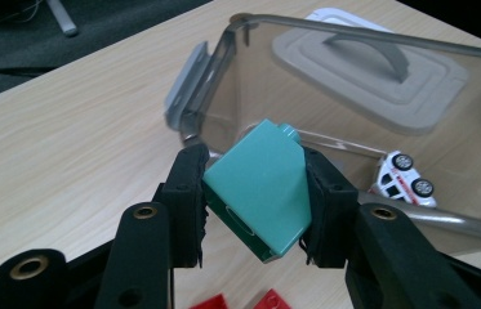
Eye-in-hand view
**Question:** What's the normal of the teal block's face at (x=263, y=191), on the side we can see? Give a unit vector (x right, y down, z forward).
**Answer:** x=0.06, y=-0.46, z=-0.89

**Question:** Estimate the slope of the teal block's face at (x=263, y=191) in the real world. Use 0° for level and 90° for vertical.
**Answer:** 6 degrees

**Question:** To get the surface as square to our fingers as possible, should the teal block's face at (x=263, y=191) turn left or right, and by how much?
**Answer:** turn it left by 1 degree

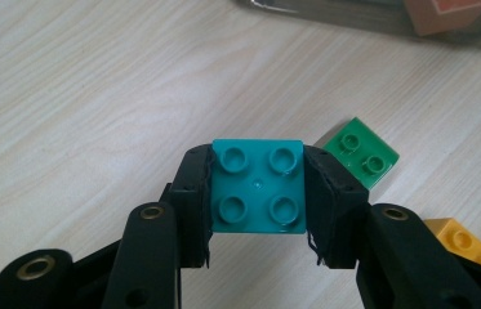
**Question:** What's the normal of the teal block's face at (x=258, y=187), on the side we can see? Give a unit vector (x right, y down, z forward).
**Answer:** x=0.00, y=-0.20, z=-0.98

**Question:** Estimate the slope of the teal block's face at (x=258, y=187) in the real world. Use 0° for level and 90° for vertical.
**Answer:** 4 degrees

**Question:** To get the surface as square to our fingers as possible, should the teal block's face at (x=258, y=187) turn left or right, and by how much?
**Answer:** turn it right by 2 degrees

